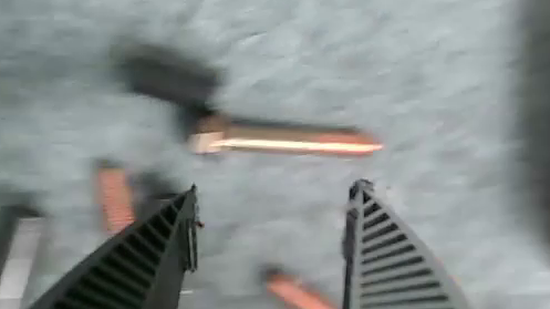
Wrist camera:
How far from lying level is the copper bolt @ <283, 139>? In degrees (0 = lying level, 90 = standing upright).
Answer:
0 degrees.
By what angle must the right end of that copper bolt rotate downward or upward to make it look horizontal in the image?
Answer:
Turn it 3 degrees up.
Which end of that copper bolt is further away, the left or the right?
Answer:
Right.
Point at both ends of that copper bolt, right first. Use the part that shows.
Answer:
<382, 145> and <191, 134>
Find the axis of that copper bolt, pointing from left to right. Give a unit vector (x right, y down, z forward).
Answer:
x=0.96, y=0.05, z=0.29
